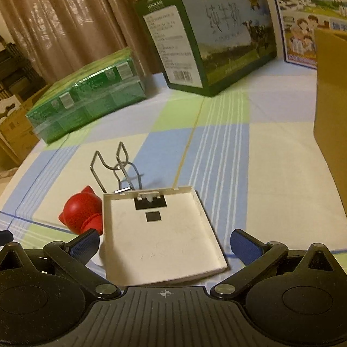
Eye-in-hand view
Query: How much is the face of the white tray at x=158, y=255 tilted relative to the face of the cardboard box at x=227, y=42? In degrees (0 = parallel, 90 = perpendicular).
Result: 80°
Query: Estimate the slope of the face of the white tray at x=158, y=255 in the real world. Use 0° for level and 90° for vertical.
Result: 19°
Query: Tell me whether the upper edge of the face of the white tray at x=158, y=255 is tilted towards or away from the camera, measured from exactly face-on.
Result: away from the camera
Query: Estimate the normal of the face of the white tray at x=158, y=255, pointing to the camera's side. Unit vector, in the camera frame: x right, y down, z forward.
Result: [0.04, -0.74, -0.68]
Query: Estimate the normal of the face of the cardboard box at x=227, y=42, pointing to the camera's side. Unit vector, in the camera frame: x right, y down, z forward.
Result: [0.60, 0.42, -0.68]
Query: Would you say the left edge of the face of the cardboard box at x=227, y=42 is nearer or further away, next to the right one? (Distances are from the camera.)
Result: nearer
